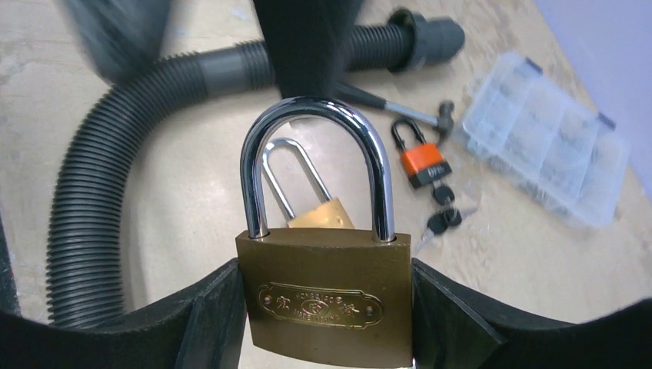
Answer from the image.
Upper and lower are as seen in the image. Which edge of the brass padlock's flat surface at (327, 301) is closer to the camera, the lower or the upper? upper
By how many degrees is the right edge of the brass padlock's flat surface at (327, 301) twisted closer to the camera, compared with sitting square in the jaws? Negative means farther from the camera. 14
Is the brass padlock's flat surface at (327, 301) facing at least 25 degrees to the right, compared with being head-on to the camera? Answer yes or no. no
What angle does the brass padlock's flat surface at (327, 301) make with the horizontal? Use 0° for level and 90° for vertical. 39 degrees
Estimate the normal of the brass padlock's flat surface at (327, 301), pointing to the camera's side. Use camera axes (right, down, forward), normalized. x=-0.24, y=0.19, z=-0.95
